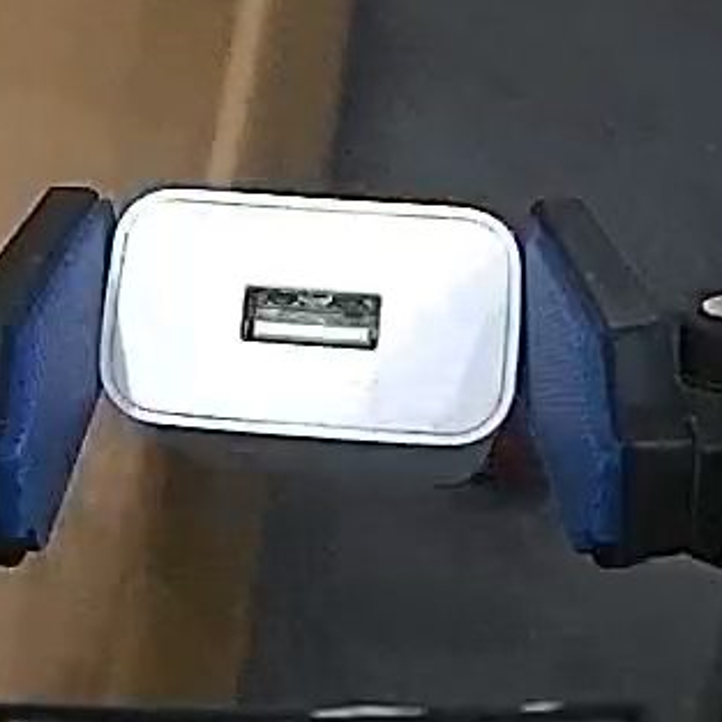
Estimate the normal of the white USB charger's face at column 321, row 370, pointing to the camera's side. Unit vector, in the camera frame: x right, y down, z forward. [0.01, -0.07, -1.00]
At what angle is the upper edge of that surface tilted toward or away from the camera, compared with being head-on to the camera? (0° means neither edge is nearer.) 4 degrees away
